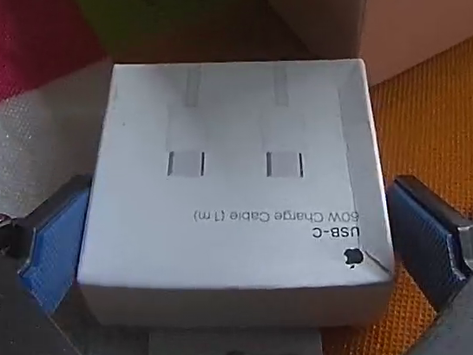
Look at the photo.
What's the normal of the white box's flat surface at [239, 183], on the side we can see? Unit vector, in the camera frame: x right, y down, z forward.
[-0.02, -0.56, -0.83]

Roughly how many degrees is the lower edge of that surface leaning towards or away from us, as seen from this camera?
34 deg towards

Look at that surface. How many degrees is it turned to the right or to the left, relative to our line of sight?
1 deg left

